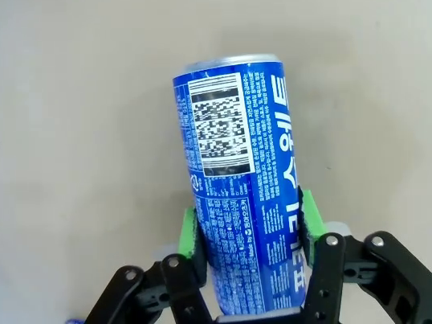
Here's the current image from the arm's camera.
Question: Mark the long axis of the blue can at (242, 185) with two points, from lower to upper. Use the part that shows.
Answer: (259, 313) and (226, 57)

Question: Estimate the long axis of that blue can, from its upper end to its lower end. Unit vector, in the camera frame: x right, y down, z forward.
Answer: (0.13, 0.98, 0.12)

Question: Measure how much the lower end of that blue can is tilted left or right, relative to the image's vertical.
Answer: Right by 7°

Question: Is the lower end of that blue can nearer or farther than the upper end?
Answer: Farther

